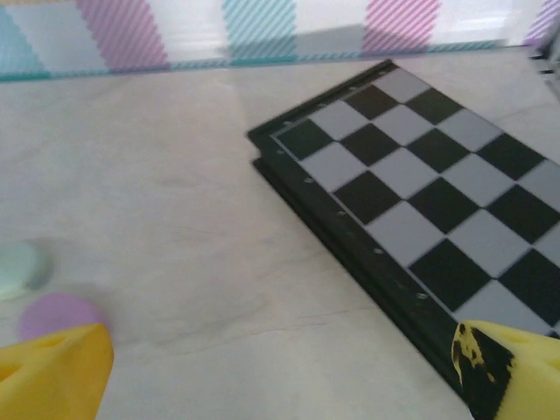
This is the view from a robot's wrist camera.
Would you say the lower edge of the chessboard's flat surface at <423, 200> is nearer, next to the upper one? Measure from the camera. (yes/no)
yes
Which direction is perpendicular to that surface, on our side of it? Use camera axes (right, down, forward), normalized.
(-0.06, -0.56, -0.83)
